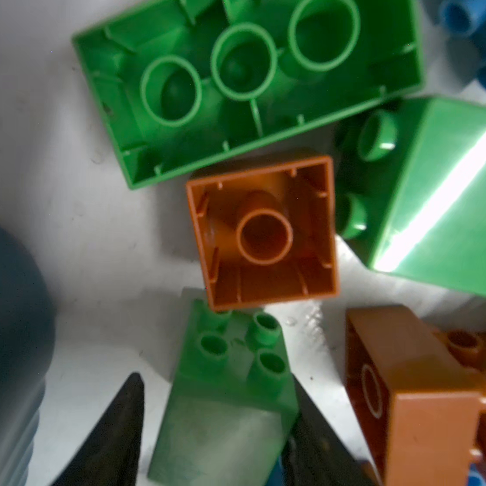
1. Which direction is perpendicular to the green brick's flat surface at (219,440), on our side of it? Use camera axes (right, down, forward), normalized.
[0.01, 0.38, -0.92]
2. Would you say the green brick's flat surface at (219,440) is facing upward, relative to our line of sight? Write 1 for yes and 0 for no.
0
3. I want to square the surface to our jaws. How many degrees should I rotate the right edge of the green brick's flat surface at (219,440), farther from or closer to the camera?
turn it farther from the camera by 6°
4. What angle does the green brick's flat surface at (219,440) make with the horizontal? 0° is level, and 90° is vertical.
0°
